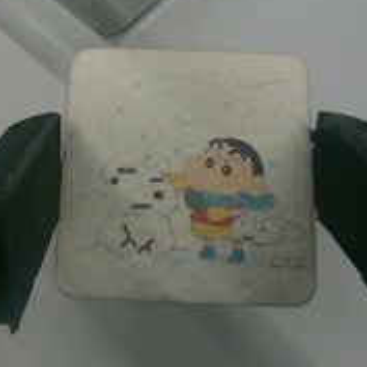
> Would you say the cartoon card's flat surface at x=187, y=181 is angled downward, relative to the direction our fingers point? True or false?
false
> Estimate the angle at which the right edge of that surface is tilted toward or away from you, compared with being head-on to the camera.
away from me by 2°
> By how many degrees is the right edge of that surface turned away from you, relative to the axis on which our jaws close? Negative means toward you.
-3
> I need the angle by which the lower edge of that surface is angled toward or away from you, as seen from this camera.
toward me by 7°
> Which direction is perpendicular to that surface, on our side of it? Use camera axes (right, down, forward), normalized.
[0.03, -0.12, -0.99]
